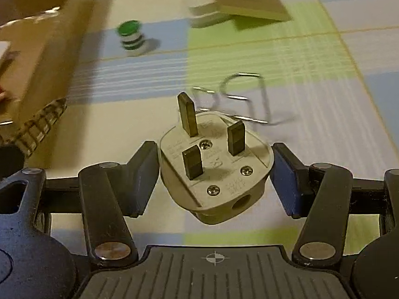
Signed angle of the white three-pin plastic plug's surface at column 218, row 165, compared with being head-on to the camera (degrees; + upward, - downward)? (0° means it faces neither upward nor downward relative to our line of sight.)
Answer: 28
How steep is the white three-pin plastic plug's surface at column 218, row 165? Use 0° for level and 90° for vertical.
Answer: 8°
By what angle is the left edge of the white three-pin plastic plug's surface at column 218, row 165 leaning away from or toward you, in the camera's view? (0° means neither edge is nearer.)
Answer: 4° away
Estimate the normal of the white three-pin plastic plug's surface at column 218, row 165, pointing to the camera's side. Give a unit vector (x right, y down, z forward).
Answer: [-0.10, -0.51, -0.85]
